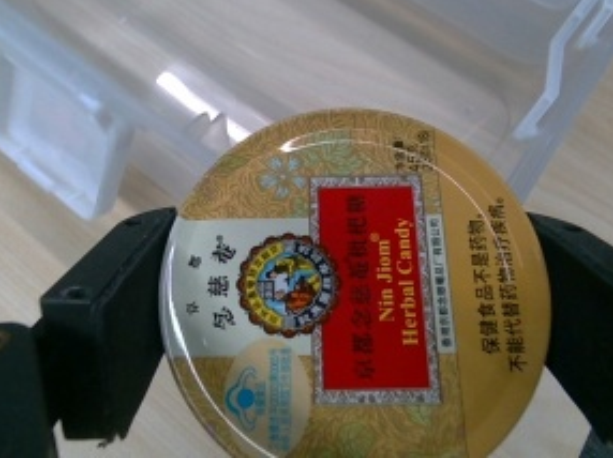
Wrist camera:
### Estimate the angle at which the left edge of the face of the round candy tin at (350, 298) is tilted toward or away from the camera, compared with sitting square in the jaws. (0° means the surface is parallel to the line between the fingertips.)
0 degrees

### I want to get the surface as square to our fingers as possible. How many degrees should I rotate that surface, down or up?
turn it down by 34 degrees

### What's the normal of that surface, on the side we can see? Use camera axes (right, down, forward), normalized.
[0.02, -0.23, -0.97]

